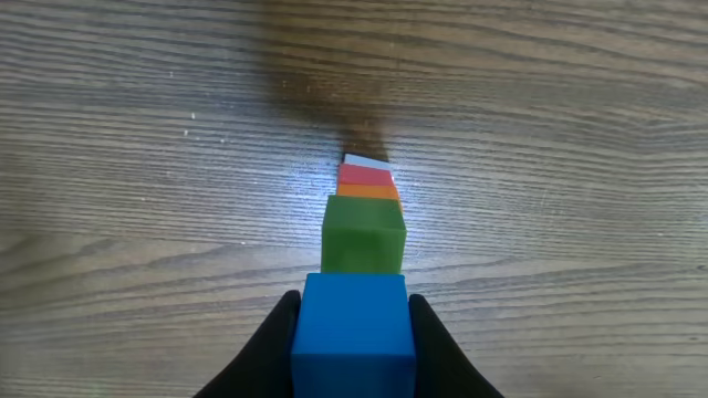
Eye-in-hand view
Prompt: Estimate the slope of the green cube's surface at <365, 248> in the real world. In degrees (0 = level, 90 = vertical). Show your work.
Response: Normal (right, down, forward): x=-0.04, y=0.37, z=-0.93
Up: x=0.00, y=0.35, z=-0.94
Result: 3°

